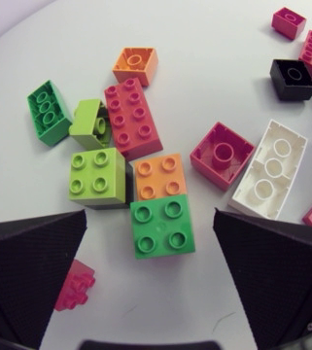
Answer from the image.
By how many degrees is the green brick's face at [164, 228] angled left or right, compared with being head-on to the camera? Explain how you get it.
Normal (right, down, forward): x=-0.21, y=-0.29, z=-0.93
Result: Left by 10 degrees
